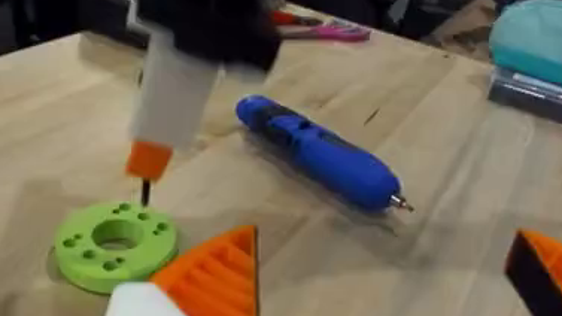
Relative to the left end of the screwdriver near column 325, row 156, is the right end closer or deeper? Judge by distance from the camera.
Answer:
Closer.
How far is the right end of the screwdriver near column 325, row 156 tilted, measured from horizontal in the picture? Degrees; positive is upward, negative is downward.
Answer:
-32
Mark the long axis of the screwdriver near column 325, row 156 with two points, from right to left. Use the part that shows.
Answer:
column 413, row 210 and column 239, row 102
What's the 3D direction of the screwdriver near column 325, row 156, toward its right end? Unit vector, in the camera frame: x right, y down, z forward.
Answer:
[0.67, 0.44, -0.60]
